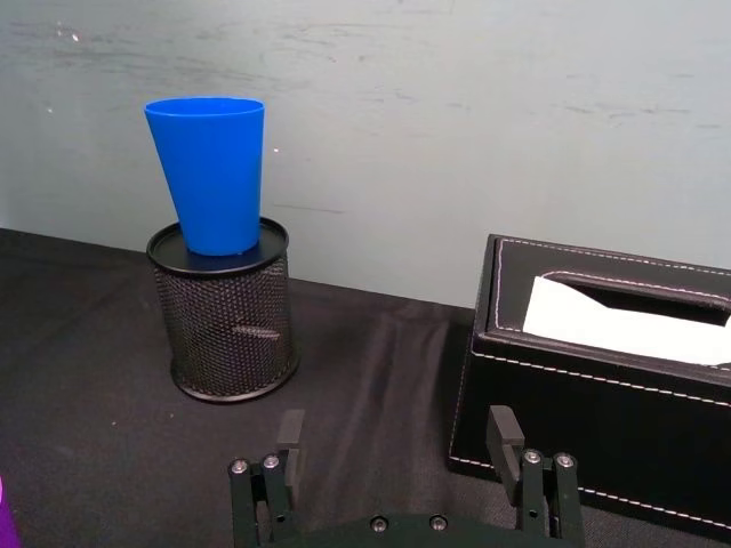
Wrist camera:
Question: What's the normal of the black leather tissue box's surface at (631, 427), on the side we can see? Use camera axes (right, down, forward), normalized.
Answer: [-0.28, 0.48, -0.83]

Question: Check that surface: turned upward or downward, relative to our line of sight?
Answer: down

